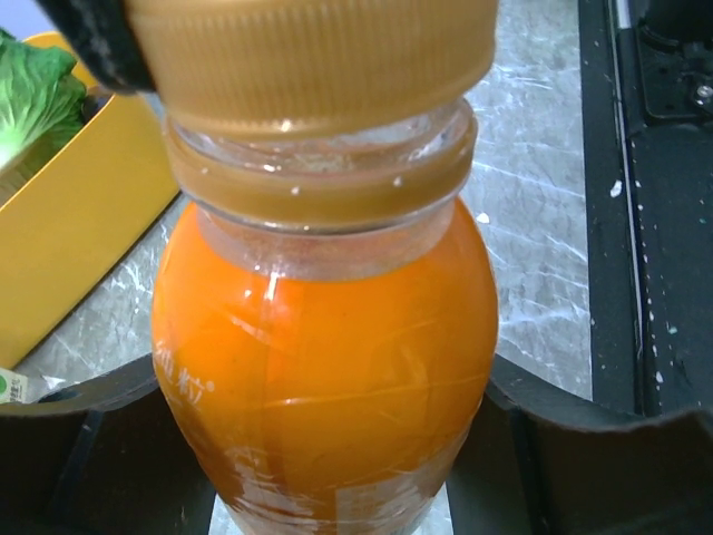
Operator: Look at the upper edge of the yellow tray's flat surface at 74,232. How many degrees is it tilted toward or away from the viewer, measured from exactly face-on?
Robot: toward the viewer by 31 degrees
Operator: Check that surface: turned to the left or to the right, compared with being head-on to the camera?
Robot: to the right
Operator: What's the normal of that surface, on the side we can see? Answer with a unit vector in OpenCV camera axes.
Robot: (0.79, 0.50, -0.34)
